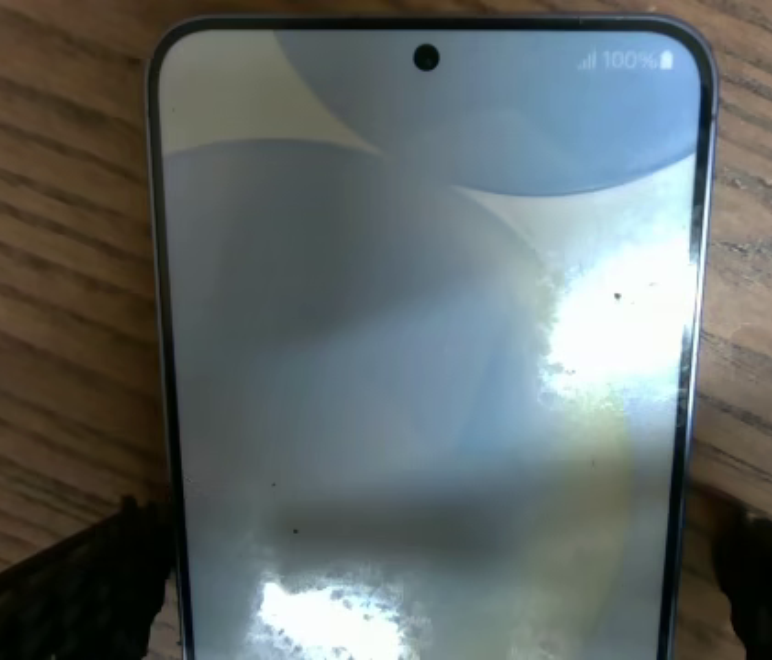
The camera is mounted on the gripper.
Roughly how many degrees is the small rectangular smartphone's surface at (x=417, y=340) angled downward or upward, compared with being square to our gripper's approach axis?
Up by 16 degrees
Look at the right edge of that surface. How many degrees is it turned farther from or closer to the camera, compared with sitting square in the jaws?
Closer by 1 degree
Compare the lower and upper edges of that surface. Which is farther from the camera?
Lower
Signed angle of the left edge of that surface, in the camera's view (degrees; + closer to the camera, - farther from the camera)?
-4
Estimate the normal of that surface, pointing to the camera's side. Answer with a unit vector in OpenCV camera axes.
[-0.11, 0.17, -0.98]
